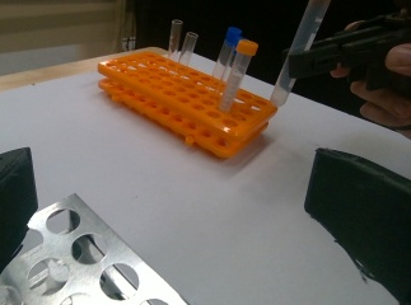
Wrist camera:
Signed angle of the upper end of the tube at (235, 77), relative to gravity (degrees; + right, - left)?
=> 2
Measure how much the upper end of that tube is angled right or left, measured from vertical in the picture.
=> 20 deg right
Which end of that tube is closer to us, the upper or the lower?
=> upper
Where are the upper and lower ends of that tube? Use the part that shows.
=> (249, 40) and (223, 111)
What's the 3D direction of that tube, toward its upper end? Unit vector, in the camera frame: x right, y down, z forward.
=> (0.27, -0.79, -0.54)
